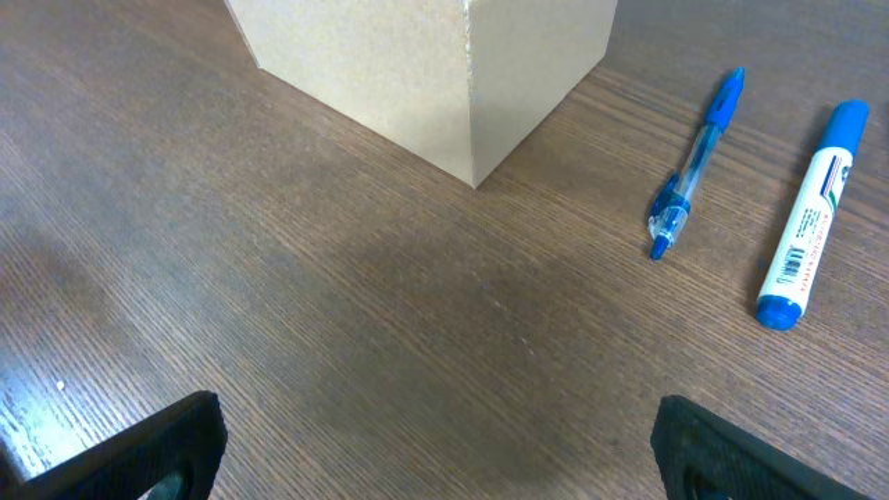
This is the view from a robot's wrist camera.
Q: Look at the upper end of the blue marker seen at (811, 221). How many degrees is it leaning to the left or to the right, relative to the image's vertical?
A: 20° right
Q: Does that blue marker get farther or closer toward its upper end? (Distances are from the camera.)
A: farther
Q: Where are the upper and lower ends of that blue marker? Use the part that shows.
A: (855, 100) and (772, 328)
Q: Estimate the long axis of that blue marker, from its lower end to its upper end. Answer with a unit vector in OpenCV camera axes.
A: [0.57, -0.72, 0.39]
